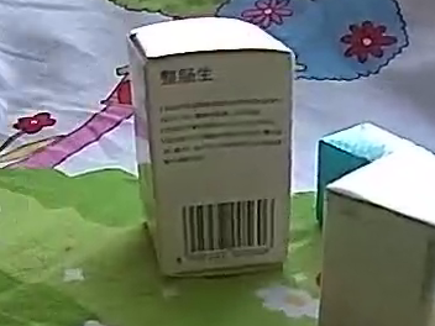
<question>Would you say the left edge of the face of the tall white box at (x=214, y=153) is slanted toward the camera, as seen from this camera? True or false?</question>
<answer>True.</answer>
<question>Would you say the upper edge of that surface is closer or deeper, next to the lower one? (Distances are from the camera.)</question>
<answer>Closer.</answer>
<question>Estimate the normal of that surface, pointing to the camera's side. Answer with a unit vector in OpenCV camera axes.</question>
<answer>(0.14, 0.34, -0.93)</answer>
